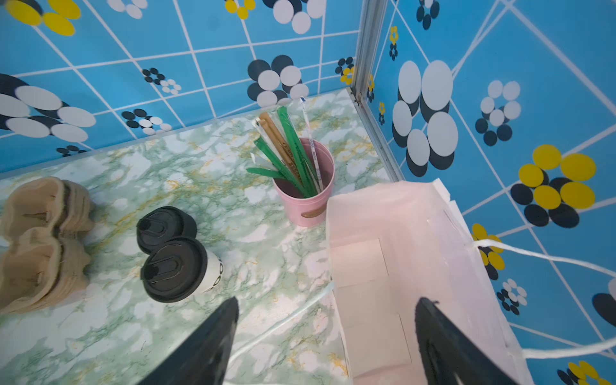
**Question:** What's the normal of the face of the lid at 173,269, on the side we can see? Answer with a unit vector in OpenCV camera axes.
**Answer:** x=-0.04, y=-0.37, z=-0.93

